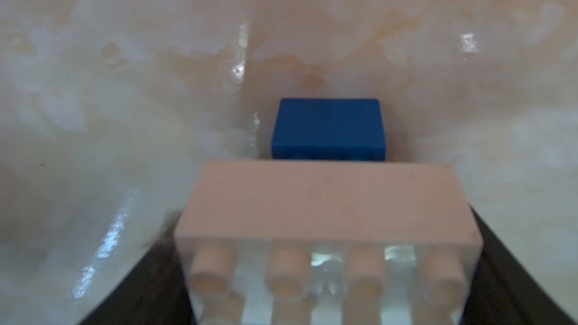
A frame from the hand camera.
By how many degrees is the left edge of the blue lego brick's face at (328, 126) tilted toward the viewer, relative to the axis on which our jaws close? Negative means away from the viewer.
0
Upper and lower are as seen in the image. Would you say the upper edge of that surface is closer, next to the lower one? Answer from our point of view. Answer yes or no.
no
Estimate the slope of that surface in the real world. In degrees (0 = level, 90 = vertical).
89°
